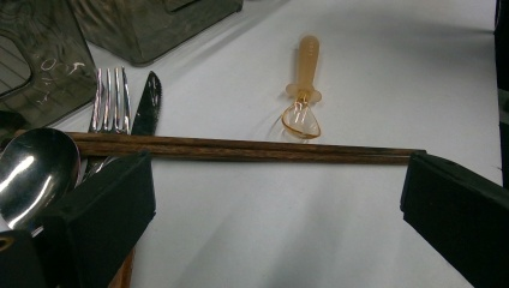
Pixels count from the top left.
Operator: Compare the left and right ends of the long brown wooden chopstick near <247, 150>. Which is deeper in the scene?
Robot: the right end
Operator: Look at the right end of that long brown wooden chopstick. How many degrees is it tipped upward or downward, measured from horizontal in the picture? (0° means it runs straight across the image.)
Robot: 2 degrees downward
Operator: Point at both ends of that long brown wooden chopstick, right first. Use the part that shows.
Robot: <422, 157> and <67, 143>
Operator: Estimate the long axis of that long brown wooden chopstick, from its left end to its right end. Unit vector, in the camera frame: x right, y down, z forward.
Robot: [0.99, 0.04, 0.14]
